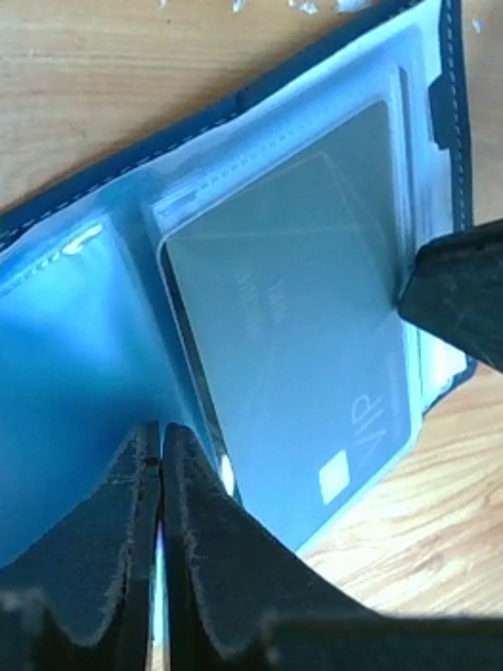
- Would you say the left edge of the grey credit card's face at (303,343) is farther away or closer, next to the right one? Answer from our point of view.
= Closer.
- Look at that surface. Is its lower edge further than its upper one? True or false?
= True.
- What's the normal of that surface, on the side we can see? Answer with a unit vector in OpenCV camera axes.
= x=0.66, y=0.29, z=-0.69
